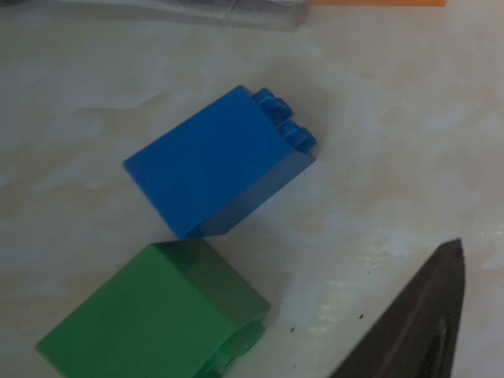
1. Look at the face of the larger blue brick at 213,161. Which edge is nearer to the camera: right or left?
right
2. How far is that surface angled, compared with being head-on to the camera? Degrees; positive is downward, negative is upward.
-5
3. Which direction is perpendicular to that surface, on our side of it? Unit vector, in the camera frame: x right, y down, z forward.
[-0.36, -0.03, -0.93]
